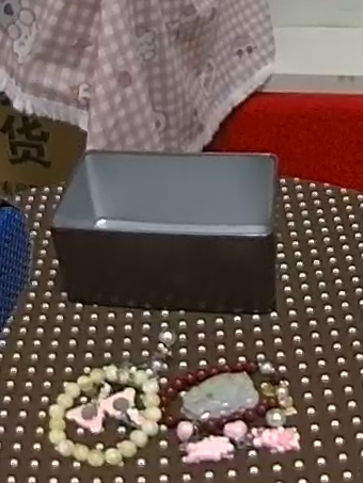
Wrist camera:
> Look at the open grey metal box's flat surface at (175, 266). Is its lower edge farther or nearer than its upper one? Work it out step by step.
Normal (right, down, forward): (-0.15, 0.63, -0.76)
Result: Farther.
